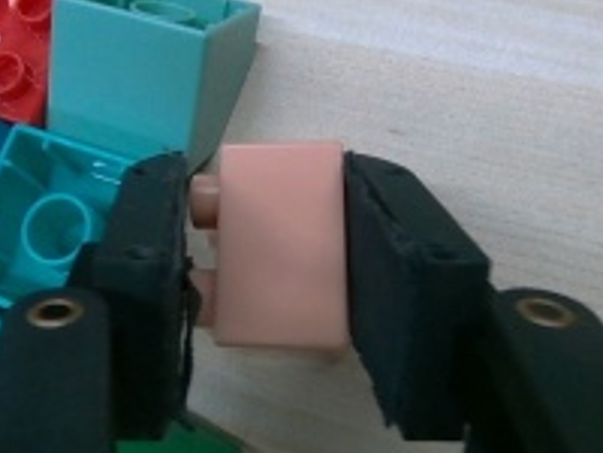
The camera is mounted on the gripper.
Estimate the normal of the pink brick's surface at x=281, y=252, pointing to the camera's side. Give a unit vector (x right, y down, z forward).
(0.04, -0.22, -0.97)
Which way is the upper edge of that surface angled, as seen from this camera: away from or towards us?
Away from us.
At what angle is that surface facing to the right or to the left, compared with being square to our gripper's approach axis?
To the left by 7 degrees.
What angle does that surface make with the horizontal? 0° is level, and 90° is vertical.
4 degrees.
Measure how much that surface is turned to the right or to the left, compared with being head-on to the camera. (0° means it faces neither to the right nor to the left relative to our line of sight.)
To the right by 1 degree.
